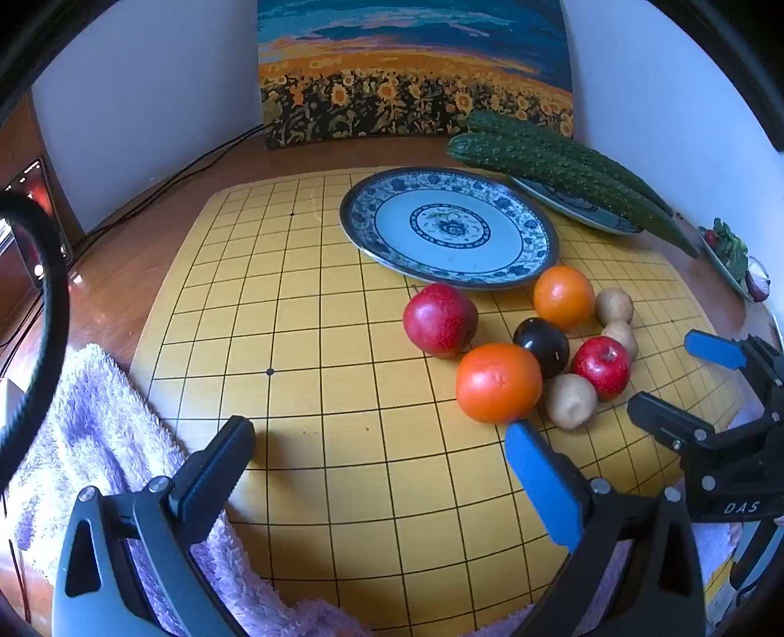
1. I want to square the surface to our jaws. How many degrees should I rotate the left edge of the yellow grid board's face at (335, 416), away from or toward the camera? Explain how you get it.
Normal (right, down, forward): [0.04, -0.63, -0.78]
Line between the fingertips: [1.00, 0.01, 0.05]
Result: Turn it 1° toward the camera.
